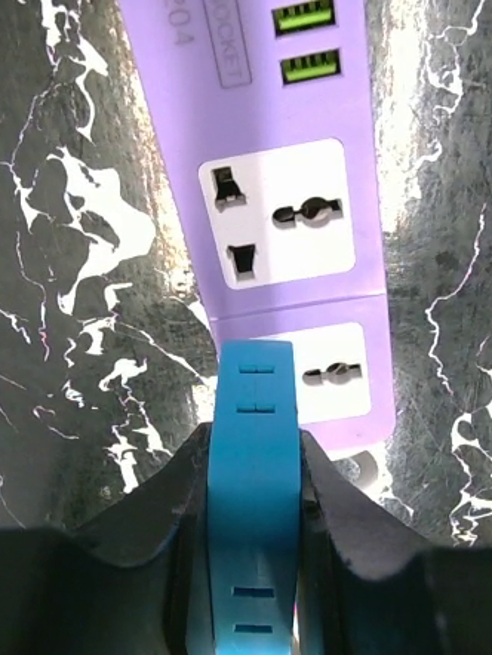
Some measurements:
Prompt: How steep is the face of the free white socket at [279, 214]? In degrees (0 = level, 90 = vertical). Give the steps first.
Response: Normal (right, down, forward): [0.00, 0.58, -0.81]
Up: [-0.01, 0.60, -0.80]
Result: 2°.

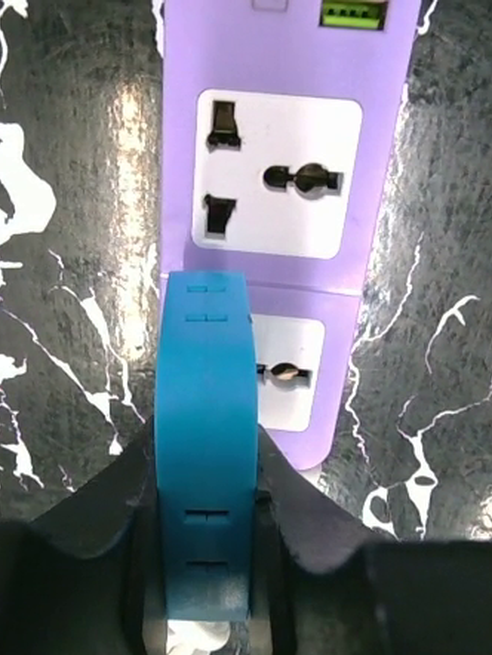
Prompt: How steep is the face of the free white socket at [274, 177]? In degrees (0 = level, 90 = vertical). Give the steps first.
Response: Normal (right, down, forward): [-0.01, 0.45, -0.89]
Up: [-0.03, 0.45, -0.89]
Result: 1°.

